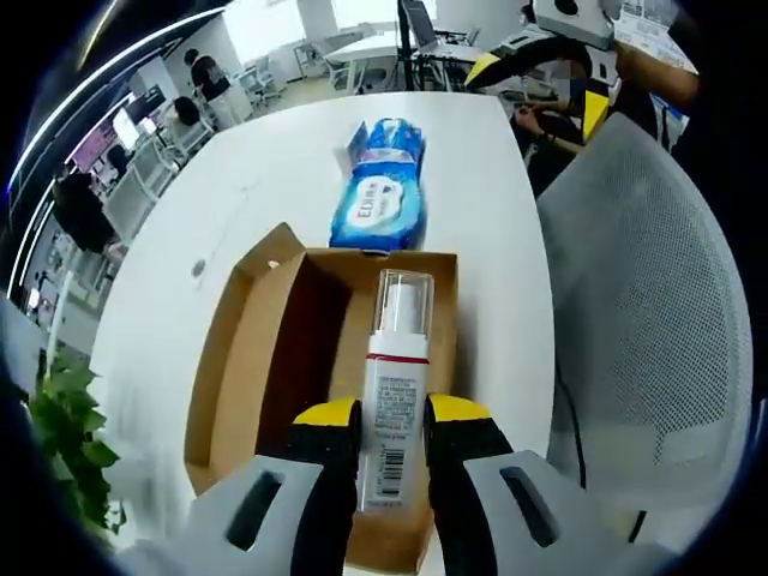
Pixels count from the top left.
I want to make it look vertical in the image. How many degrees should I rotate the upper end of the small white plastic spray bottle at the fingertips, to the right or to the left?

Turn it left by 6°

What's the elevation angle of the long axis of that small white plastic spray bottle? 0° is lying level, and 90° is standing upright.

5°

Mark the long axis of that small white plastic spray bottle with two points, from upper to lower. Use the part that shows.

column 406, row 271 and column 382, row 515

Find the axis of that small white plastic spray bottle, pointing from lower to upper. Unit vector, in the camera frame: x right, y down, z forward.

(0.11, -0.93, 0.36)

